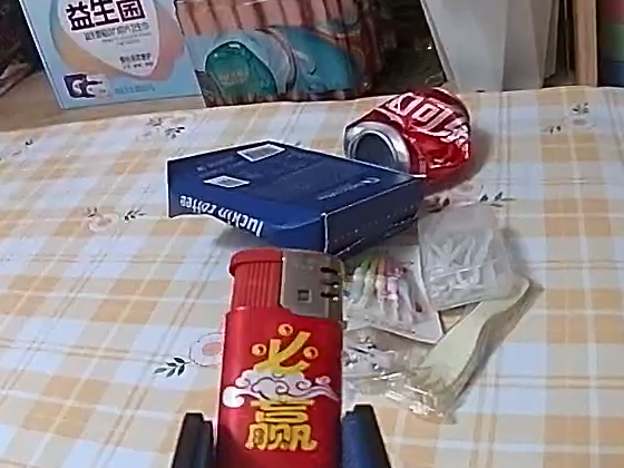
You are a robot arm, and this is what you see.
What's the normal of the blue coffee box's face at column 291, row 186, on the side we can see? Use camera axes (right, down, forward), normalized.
(0.01, -0.93, -0.37)
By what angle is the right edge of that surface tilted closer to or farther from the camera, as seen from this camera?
0°.
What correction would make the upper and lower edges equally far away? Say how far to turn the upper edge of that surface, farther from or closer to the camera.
Turn it closer to the camera by 72°.
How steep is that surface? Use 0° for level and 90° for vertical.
17°.
